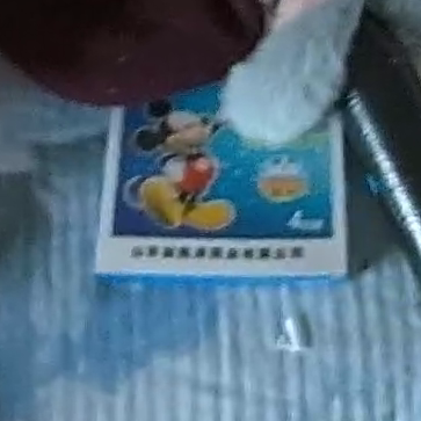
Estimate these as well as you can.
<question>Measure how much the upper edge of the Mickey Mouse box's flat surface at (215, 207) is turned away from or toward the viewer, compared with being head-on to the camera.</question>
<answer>away by 17 degrees</answer>
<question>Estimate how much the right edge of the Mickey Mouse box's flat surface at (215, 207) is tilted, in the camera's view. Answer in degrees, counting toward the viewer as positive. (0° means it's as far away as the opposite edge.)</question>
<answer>5</answer>
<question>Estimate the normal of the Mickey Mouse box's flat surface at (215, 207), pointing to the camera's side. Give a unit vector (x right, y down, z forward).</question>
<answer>[-0.08, -0.29, -0.95]</answer>
